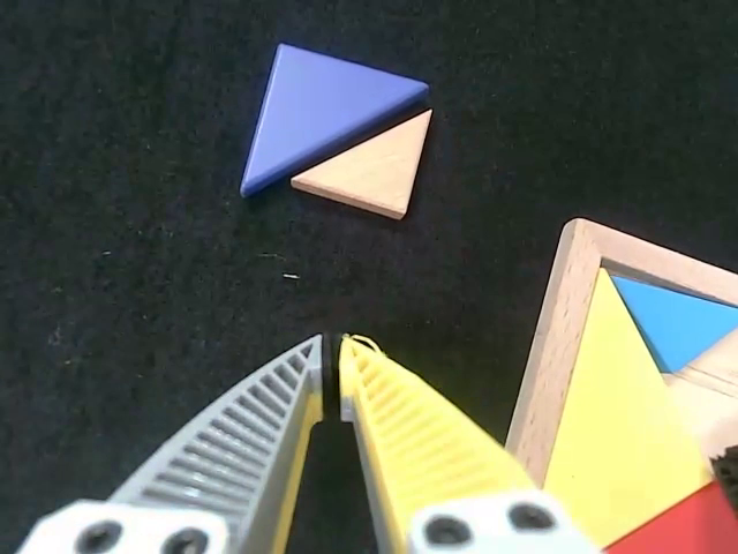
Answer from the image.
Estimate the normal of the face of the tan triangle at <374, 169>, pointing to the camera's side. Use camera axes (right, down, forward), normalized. [0.13, -0.18, -0.98]
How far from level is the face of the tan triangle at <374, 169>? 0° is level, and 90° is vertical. 2 deg
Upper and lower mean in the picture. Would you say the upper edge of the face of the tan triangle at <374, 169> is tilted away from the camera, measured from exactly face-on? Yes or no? Yes
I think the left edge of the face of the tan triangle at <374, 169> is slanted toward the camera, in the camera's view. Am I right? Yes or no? Yes
